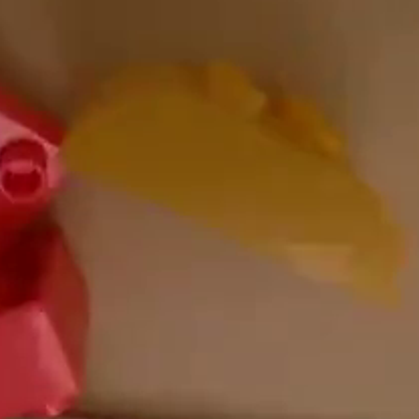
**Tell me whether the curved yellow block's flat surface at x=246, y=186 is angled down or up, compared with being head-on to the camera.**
Down.

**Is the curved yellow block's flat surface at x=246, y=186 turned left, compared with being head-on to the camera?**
No.

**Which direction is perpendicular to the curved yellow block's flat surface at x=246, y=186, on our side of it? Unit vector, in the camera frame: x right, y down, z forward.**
(0.12, 0.28, -0.95)

